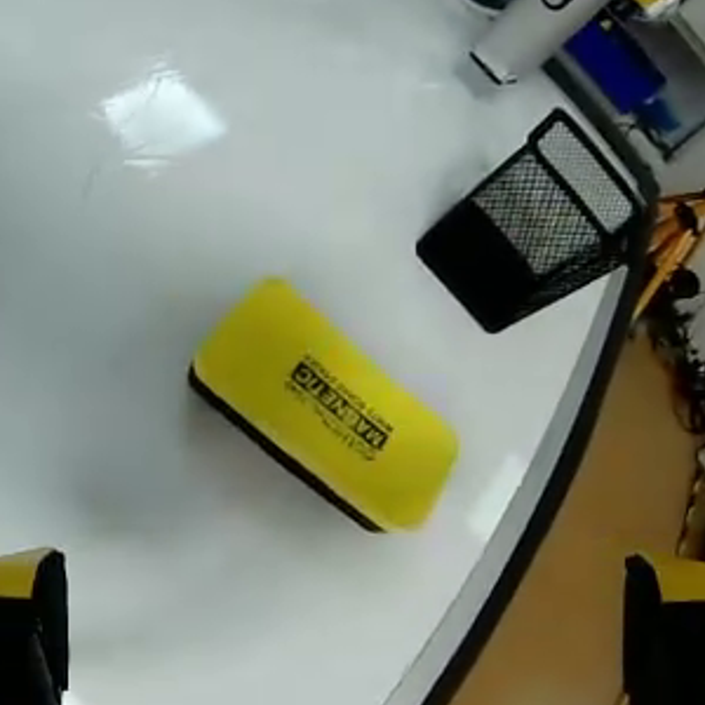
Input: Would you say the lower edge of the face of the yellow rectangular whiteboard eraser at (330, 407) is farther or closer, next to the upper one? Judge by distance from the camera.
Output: closer
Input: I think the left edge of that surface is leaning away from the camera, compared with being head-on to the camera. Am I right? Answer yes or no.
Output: no
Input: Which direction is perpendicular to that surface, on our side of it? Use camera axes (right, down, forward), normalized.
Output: x=0.44, y=-0.33, z=-0.83
